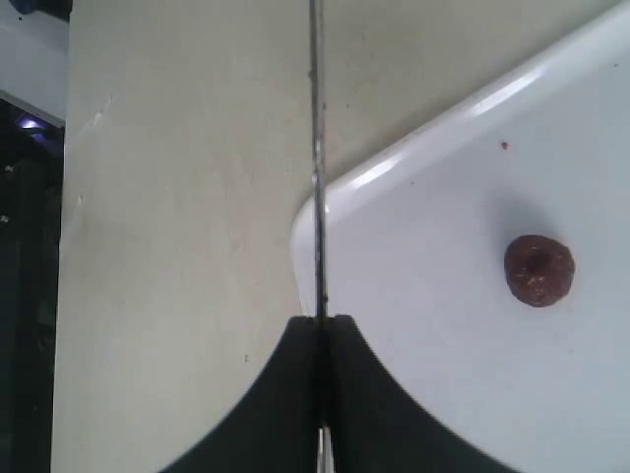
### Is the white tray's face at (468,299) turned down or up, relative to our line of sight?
up

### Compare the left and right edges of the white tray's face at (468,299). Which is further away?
left

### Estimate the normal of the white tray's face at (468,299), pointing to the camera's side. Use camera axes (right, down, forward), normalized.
[-0.55, -0.34, -0.76]

